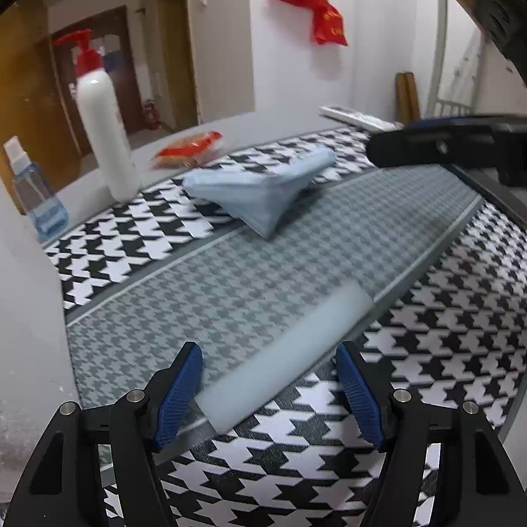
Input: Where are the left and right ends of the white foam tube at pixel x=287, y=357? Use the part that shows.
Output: x=205, y=418 and x=364, y=290
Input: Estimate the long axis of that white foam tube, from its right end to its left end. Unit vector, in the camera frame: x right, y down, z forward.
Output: x=-0.78, y=0.49, z=-0.38
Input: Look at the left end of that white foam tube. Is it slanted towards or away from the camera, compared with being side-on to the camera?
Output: Towards
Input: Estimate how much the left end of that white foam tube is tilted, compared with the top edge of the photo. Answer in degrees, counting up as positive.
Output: -39
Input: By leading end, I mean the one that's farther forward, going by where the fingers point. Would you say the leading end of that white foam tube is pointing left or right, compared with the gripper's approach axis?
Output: Right
